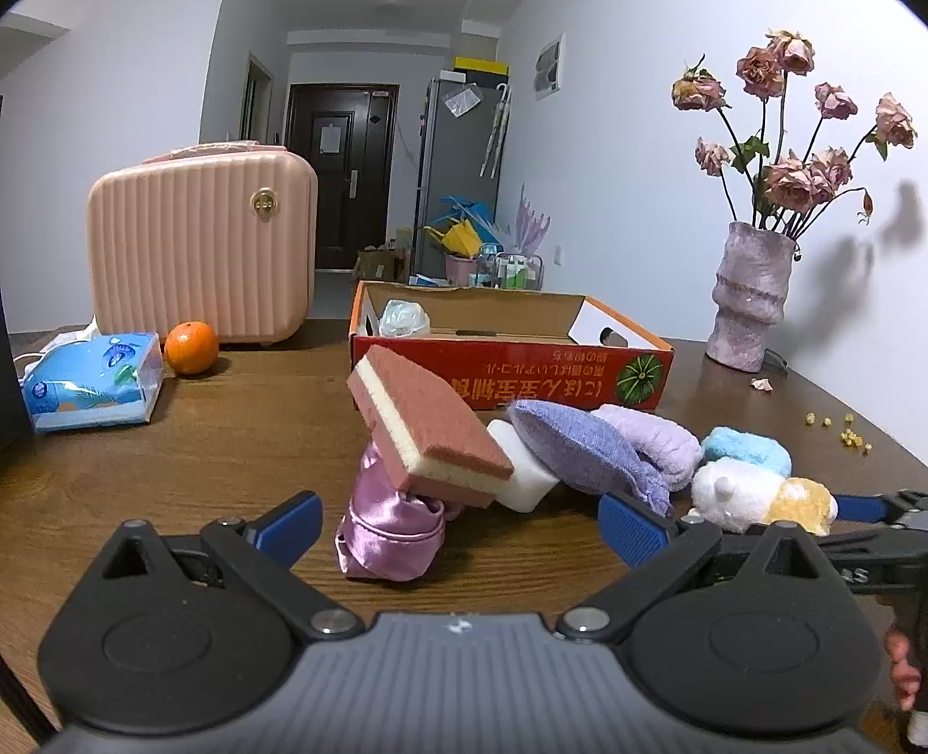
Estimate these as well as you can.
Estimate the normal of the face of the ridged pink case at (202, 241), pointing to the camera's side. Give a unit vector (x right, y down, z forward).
x=0.22, y=0.41, z=-0.88

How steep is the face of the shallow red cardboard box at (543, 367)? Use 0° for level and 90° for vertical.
89°

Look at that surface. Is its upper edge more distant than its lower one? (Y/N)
N

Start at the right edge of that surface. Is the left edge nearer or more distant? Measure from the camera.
Nearer

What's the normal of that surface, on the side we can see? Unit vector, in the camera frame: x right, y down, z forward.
x=0.19, y=0.45, z=-0.87

